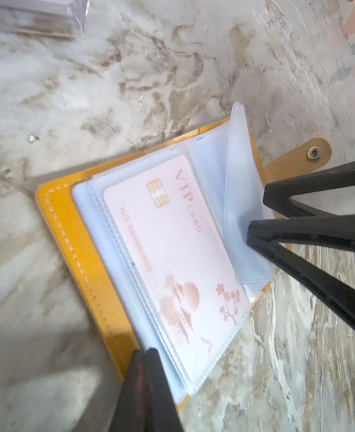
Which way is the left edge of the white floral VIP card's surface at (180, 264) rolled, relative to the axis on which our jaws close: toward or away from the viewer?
toward
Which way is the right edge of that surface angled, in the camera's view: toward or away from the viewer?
away
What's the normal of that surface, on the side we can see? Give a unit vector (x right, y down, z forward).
x=0.68, y=-0.21, z=-0.71
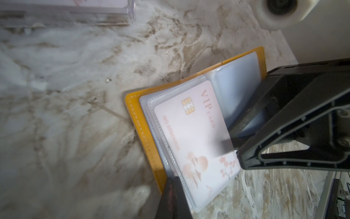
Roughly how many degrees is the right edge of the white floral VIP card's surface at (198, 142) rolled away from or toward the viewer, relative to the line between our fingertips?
21° away
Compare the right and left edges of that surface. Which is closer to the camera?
left
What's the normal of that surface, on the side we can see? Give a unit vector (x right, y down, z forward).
x=0.39, y=-0.04, z=-0.92
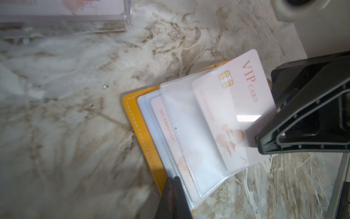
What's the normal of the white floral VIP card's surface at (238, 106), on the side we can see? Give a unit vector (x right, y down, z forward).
x=0.05, y=0.08, z=-1.00
